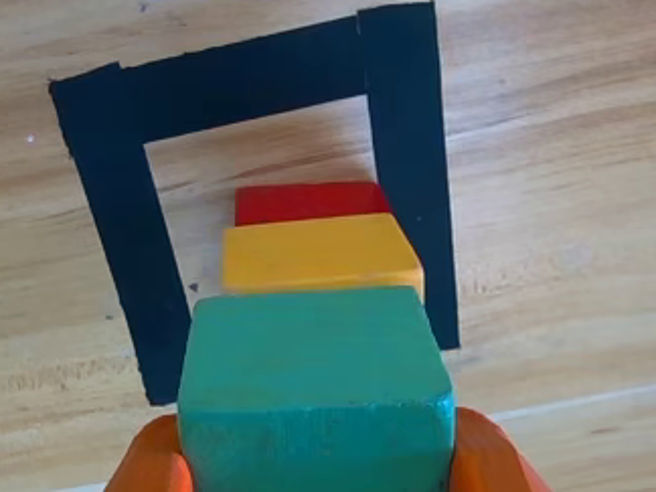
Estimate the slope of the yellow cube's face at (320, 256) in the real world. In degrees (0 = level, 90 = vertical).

89°

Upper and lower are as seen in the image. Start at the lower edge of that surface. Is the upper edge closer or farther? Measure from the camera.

farther

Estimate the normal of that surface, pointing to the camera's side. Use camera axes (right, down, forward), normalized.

[-0.05, -0.92, -0.38]

